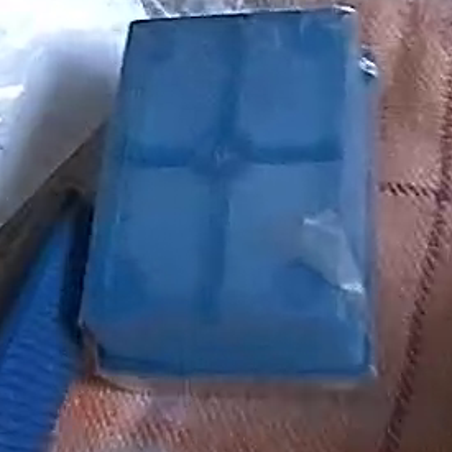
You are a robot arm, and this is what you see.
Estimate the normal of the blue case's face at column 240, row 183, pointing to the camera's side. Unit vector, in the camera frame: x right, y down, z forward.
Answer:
(-0.21, -0.42, -0.88)
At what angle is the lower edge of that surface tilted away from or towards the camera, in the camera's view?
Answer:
Towards by 28 deg.
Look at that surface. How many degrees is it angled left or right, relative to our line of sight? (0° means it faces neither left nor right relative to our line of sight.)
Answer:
Left by 13 deg.
